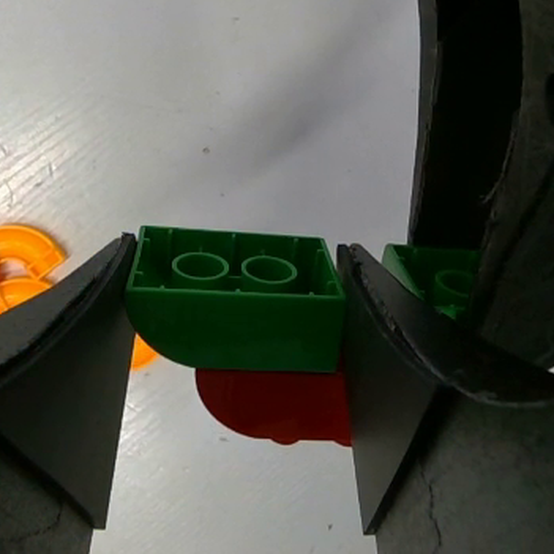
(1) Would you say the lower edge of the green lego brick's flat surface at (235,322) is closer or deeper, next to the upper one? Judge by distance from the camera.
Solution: deeper
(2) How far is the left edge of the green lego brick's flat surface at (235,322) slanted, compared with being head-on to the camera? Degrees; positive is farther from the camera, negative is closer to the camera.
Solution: -3
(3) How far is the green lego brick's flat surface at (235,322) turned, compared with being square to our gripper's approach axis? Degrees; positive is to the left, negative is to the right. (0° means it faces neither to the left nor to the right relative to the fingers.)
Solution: -6
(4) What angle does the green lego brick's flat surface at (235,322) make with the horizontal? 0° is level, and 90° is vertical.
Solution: 19 degrees
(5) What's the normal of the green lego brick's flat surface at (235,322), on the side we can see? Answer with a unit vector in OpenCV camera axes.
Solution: (0.10, 0.49, -0.87)
